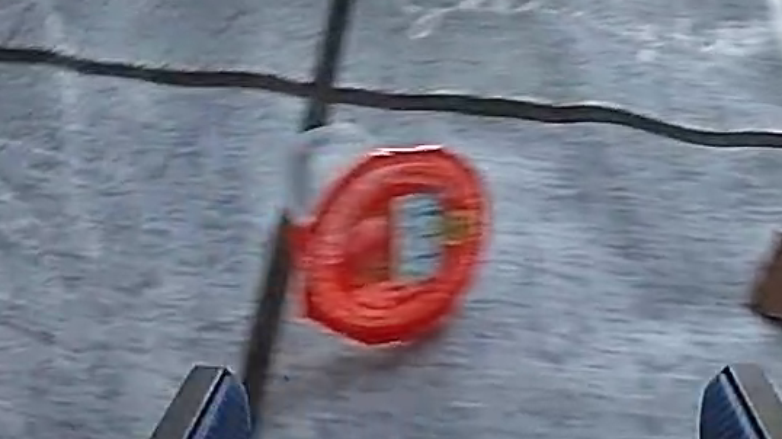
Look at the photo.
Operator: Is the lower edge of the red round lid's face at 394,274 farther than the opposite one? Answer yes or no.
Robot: yes
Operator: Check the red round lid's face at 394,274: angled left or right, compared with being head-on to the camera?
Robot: right
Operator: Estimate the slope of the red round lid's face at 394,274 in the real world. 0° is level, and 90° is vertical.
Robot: 72 degrees
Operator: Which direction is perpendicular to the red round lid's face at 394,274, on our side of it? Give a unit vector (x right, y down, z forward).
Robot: [0.47, 0.44, -0.76]
